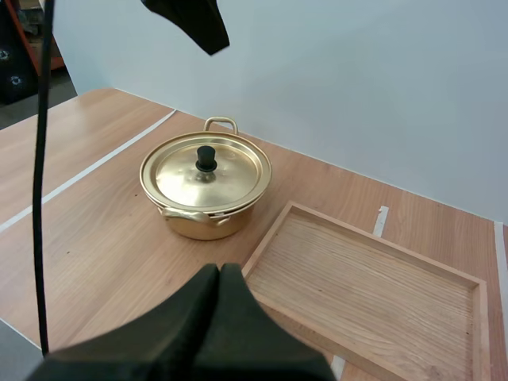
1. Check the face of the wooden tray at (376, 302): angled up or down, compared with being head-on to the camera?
Up.
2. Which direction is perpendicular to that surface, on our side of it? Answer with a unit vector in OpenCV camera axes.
(0.06, -0.72, -0.69)
